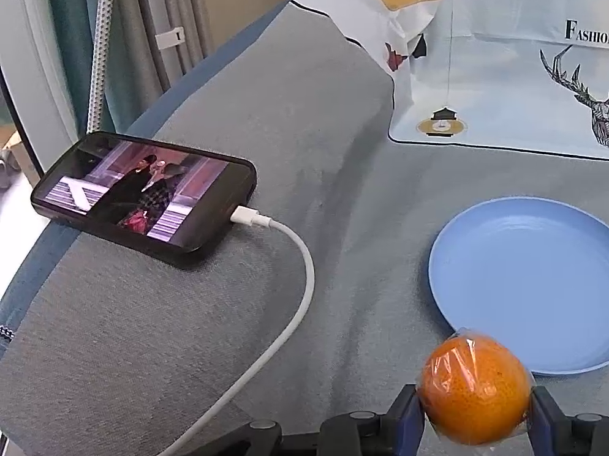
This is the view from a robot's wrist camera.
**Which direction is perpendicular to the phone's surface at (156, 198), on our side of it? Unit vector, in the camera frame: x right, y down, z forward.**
(-0.05, -0.67, -0.74)

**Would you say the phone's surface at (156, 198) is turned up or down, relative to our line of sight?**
up

